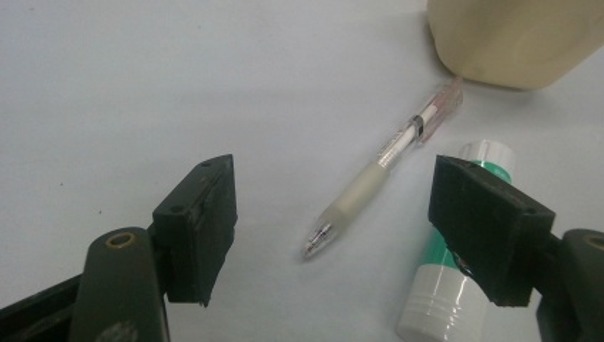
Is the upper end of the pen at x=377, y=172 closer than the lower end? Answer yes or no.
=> no
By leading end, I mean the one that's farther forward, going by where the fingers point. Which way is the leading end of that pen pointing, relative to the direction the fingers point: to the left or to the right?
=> to the right
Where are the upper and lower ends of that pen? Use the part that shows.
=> x=462, y=80 and x=301, y=254
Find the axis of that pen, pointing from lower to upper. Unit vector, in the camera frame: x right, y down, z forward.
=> [0.67, -0.61, 0.42]
